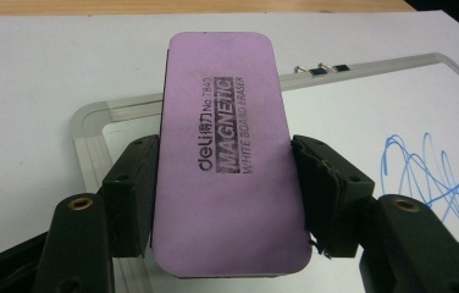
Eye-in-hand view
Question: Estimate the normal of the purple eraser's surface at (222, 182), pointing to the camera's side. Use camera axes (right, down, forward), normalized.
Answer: (0.15, -0.42, -0.89)

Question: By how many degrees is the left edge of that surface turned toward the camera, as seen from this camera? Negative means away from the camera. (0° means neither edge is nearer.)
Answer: 8

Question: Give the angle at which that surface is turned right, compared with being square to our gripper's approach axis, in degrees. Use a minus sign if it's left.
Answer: 4

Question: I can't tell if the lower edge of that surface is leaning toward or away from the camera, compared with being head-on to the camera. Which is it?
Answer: Toward.

